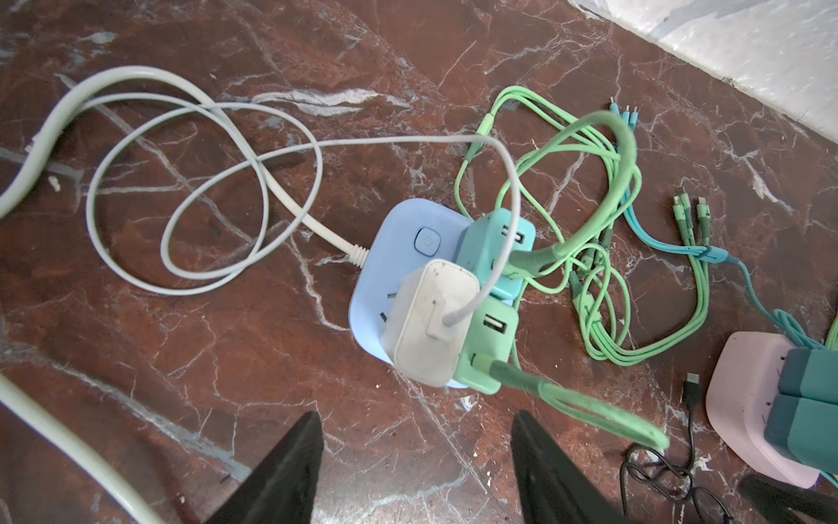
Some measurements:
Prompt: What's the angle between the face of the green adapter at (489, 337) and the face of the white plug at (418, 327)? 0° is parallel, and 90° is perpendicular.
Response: 6 degrees

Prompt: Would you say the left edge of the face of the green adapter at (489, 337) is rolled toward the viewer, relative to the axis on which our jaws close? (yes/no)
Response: yes

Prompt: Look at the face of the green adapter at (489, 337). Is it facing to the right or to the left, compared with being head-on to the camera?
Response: to the right

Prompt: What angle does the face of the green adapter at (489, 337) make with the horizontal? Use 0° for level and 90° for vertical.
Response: 3 degrees

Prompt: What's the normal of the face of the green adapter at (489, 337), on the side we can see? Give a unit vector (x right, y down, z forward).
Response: x=0.31, y=-0.14, z=-0.94

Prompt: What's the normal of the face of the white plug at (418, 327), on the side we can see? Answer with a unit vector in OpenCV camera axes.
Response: x=0.21, y=-0.13, z=-0.97

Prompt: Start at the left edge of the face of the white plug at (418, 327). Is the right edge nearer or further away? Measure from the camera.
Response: further away

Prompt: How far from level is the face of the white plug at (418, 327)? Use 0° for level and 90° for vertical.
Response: 3 degrees

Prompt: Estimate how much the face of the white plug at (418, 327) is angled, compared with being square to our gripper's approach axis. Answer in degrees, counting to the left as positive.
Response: -13

